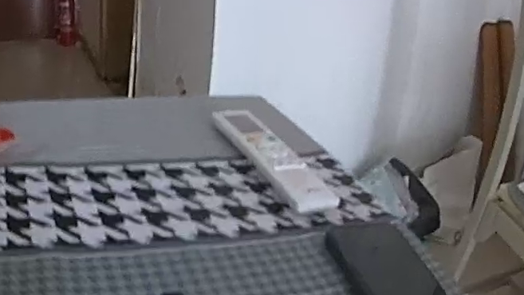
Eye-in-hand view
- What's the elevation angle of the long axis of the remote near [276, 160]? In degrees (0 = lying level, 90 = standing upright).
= 1°.
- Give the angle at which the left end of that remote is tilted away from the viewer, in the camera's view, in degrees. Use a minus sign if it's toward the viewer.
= 49
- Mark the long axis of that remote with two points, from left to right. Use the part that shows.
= [218, 106] and [330, 217]
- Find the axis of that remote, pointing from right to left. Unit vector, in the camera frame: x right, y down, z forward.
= (-0.48, -0.43, 0.76)
